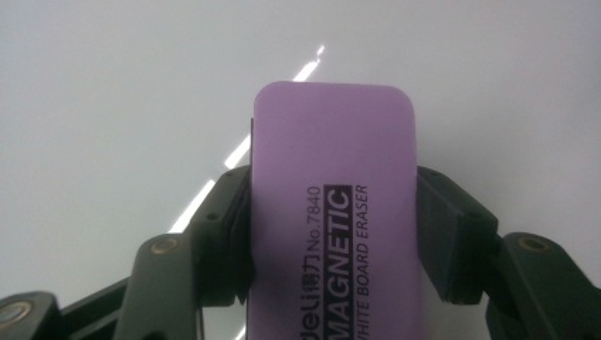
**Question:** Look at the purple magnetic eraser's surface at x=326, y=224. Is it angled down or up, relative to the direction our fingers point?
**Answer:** Up

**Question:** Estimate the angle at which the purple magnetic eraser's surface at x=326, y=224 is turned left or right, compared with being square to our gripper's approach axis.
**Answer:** Right by 2 deg

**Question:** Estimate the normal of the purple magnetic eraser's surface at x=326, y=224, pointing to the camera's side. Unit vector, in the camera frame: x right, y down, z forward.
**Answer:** x=0.03, y=-0.12, z=-0.99

